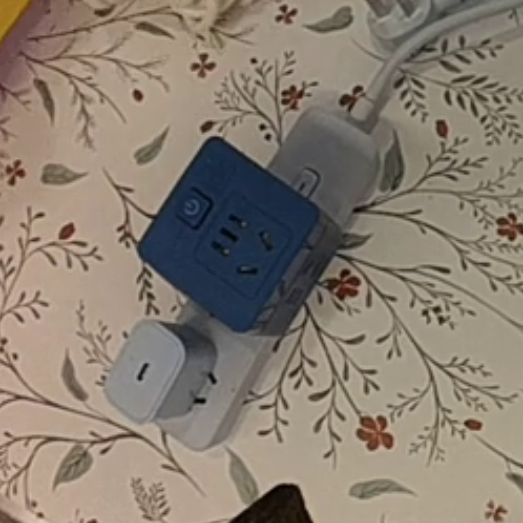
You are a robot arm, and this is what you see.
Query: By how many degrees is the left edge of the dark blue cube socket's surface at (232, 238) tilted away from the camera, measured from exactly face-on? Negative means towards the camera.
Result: 18
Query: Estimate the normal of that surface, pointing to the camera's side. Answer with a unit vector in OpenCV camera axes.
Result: x=-0.27, y=-0.11, z=-0.96
